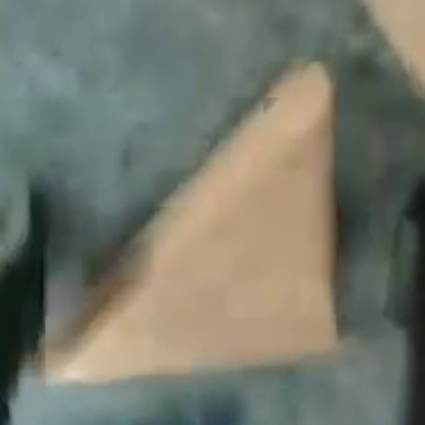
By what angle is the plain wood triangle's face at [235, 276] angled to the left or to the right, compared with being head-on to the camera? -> 12° right
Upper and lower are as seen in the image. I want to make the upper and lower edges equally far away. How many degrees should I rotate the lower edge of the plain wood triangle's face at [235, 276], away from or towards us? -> Turn it 35° towards us
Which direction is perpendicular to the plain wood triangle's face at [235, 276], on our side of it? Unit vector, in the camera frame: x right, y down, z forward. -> x=0.15, y=0.51, z=-0.84
